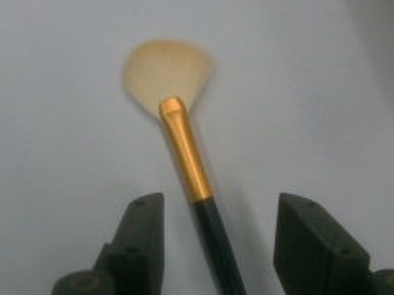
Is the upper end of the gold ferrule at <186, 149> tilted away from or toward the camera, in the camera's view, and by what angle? Away from the camera by 7°
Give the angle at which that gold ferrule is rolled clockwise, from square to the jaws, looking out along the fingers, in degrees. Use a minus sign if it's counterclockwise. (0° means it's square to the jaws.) -20
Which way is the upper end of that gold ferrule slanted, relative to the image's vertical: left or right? Left
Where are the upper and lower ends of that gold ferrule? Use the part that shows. <168, 98> and <202, 199>
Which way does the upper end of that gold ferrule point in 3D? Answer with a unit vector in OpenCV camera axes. x=-0.32, y=-0.94, z=0.11
